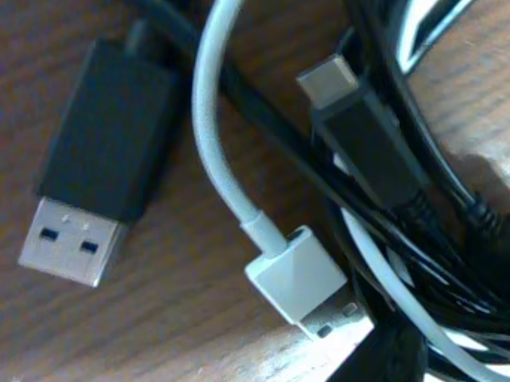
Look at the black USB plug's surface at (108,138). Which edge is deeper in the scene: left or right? Left
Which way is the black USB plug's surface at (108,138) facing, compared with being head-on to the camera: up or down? Down
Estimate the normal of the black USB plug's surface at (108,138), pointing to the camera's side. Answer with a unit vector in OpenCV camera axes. [-0.13, 0.26, -0.96]
